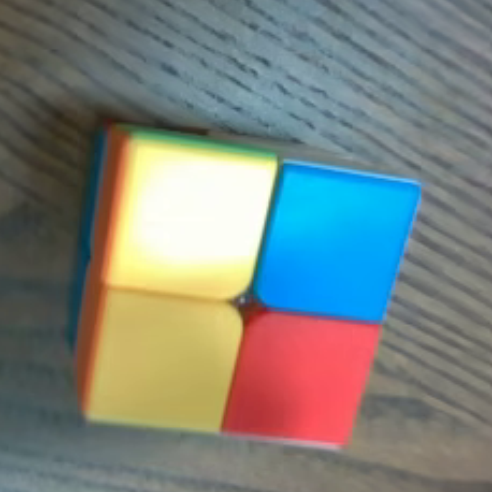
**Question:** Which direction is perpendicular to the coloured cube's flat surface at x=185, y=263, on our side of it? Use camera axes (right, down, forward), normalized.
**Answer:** (0.28, 0.24, -0.93)

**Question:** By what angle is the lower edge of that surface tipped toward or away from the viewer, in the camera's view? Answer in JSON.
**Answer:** {"direction": "away", "degrees": 15}

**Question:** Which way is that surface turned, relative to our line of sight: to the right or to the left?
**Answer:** right

